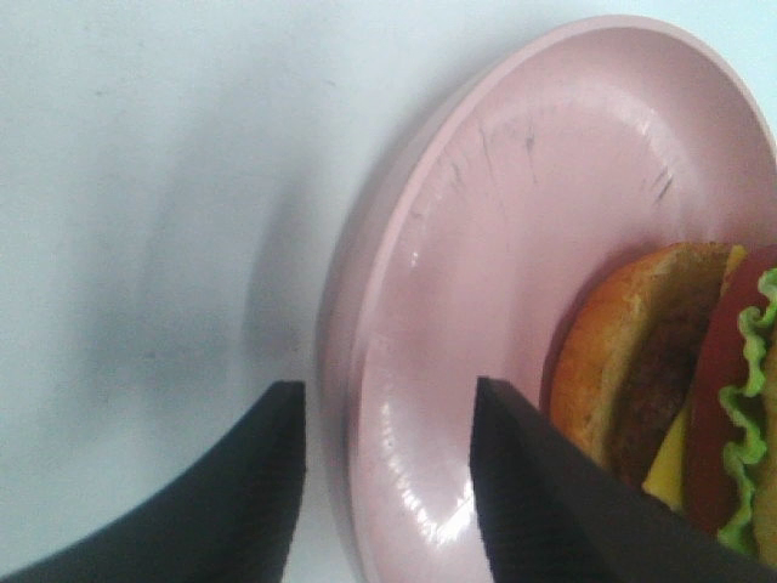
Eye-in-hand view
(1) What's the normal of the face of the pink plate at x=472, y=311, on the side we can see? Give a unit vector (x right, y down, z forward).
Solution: [0.60, 0.11, -0.79]
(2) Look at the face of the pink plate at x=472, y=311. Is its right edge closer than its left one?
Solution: no
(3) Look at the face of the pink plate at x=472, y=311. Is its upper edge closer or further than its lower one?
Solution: closer
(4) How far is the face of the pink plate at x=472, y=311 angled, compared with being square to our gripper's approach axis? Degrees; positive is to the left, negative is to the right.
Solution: -36
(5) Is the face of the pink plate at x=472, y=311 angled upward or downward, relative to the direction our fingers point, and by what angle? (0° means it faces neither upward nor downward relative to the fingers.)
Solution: 16° up
